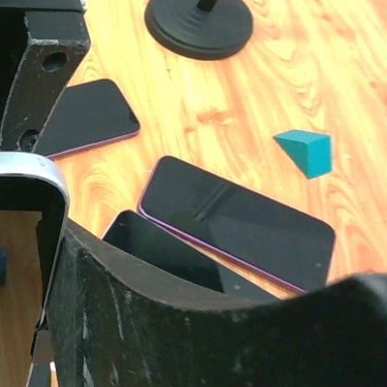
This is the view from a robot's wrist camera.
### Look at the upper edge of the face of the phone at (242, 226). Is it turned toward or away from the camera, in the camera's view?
away from the camera

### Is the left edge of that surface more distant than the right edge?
no

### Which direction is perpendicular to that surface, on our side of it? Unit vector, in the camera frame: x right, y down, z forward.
[0.38, -0.46, -0.80]

